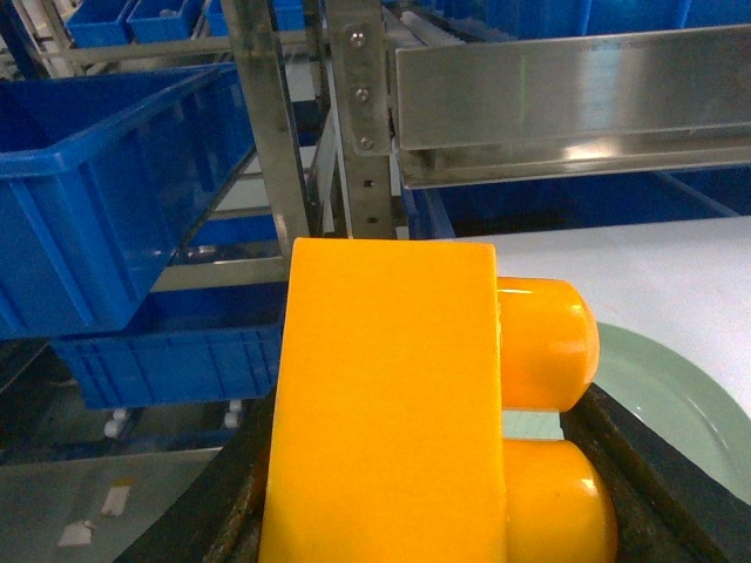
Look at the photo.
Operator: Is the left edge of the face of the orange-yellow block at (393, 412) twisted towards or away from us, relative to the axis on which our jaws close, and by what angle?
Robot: 1 degree towards
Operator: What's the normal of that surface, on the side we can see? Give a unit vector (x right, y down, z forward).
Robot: x=-0.02, y=-0.36, z=-0.93
